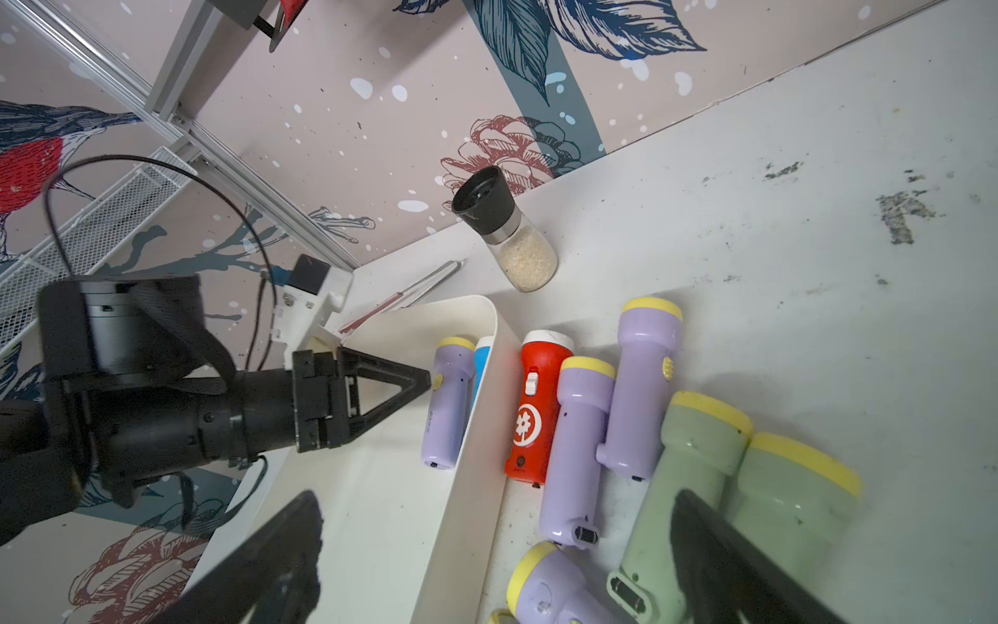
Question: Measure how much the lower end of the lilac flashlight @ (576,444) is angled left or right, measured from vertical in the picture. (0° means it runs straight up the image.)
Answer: 8 deg left

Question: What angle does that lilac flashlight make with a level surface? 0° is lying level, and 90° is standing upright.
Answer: 5 deg

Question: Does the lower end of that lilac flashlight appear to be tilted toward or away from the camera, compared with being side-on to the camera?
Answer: toward

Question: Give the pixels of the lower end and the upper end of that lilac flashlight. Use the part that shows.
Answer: (562,544) and (588,357)

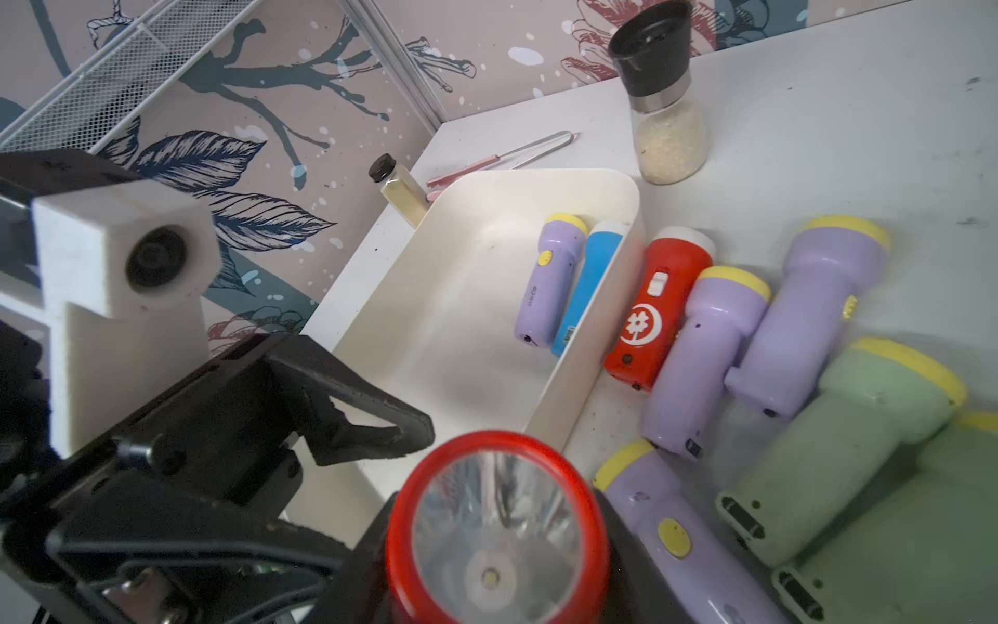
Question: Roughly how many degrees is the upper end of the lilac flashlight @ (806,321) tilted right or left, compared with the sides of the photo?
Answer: 28 deg right

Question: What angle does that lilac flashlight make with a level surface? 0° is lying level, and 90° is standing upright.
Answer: 5 deg

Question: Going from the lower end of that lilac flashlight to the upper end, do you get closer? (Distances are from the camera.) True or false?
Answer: false

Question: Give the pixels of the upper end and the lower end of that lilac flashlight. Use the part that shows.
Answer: (861,218) and (758,410)

